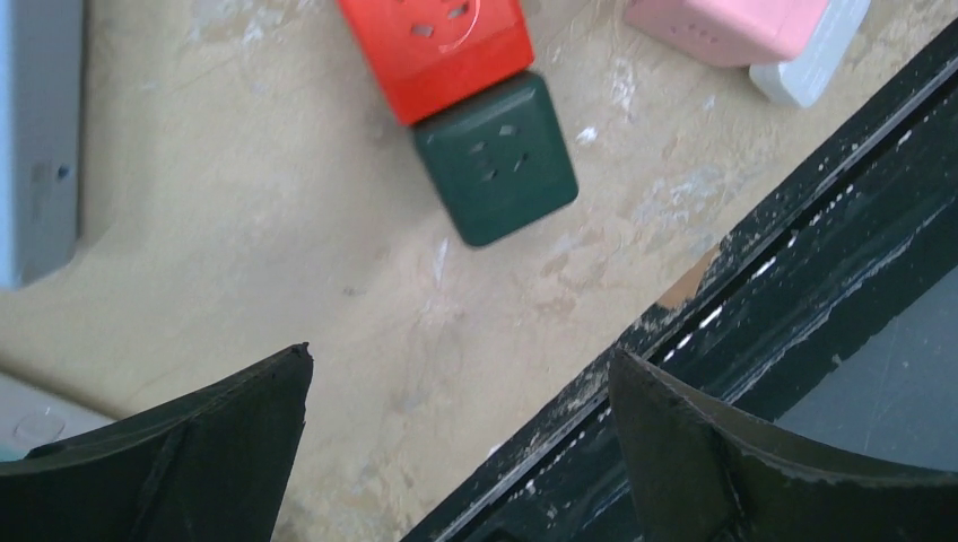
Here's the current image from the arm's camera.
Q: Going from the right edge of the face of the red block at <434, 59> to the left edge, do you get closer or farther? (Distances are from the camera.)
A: Closer
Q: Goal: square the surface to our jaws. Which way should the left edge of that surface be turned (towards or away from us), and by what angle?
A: Turn it away from us by 13 deg
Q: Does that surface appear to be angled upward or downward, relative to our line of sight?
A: Down
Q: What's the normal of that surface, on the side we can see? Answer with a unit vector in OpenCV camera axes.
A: x=0.23, y=0.51, z=-0.83
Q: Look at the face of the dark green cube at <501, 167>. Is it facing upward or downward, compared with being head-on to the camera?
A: Down
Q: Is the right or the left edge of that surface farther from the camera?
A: Right
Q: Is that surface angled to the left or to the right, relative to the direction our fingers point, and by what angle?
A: Right by 15 deg
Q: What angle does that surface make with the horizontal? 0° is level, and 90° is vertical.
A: 8 deg
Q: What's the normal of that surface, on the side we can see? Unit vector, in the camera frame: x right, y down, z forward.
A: x=0.24, y=0.43, z=-0.87
